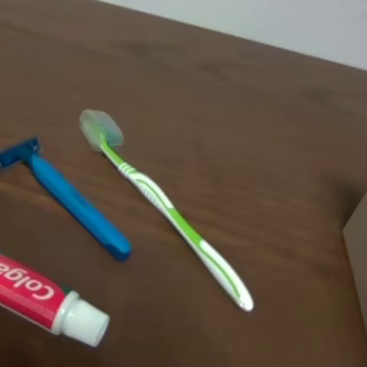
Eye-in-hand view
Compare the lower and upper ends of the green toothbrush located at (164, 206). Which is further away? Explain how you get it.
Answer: Ends: lower (254, 306); upper (80, 114)
Axis, upper to lower (right, down, forward): x=0.63, y=0.63, z=-0.45
Result: the upper end
